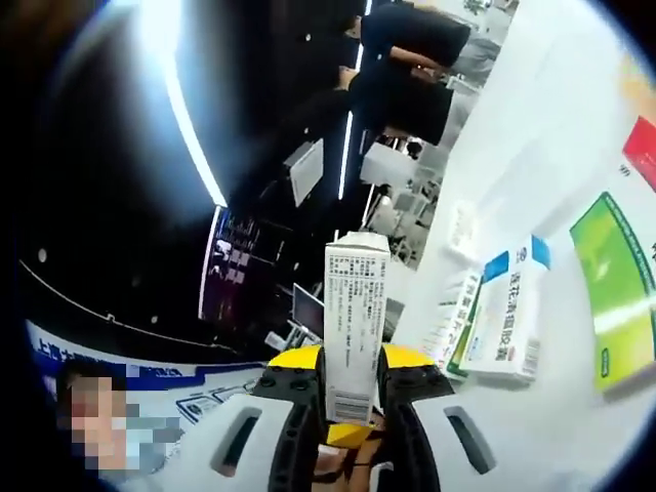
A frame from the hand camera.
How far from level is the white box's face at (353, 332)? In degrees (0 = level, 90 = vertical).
88 degrees
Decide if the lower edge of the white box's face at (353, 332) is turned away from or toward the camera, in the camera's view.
away
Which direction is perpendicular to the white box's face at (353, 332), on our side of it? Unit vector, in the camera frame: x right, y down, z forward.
(-0.22, 0.10, -0.97)
